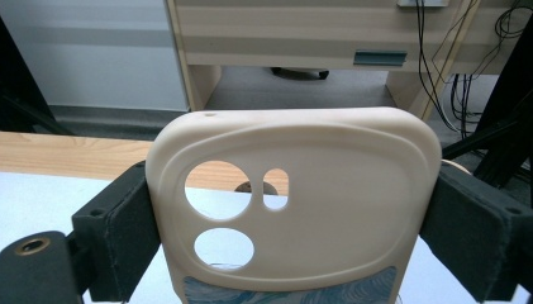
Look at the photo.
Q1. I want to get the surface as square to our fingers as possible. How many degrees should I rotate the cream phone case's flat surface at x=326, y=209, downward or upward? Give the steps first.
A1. Normal (right, down, forward): x=0.02, y=0.39, z=-0.92
Fingers: x=-0.01, y=-0.31, z=0.95
Result: turn it up by 5 degrees

